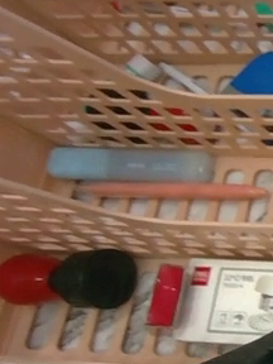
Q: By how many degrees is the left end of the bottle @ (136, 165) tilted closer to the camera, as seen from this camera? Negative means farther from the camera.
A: -38
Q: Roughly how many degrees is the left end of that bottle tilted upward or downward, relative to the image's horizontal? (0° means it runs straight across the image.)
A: 2° upward
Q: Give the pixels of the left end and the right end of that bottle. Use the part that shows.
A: (46, 163) and (213, 168)
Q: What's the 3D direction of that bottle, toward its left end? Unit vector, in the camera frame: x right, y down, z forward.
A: x=-0.79, y=-0.01, z=0.61
